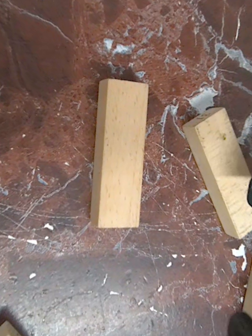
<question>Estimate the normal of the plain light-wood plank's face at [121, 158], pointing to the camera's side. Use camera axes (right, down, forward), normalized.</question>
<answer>(0.40, 0.10, -0.91)</answer>
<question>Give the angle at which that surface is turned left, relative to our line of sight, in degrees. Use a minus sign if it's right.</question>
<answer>-23</answer>
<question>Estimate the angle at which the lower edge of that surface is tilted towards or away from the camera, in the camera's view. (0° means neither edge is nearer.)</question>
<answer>Away by 5 deg.</answer>
